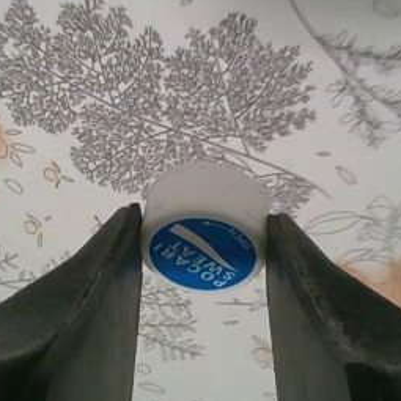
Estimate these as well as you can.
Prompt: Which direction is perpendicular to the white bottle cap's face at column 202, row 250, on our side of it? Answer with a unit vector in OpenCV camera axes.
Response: x=-0.04, y=0.65, z=-0.76

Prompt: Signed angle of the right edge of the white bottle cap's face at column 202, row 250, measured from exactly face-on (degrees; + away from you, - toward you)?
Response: -3

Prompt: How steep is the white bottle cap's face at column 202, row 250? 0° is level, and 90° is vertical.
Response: 15 degrees.

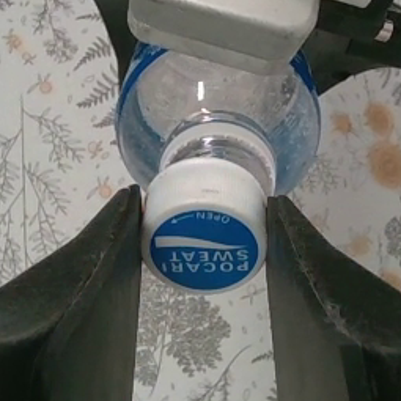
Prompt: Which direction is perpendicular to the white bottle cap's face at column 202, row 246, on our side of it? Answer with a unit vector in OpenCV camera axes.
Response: x=0.01, y=0.50, z=-0.86

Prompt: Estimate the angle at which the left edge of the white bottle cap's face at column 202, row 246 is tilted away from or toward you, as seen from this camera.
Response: Toward me by 1 degree.

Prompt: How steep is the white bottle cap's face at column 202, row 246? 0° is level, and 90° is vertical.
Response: 46 degrees.

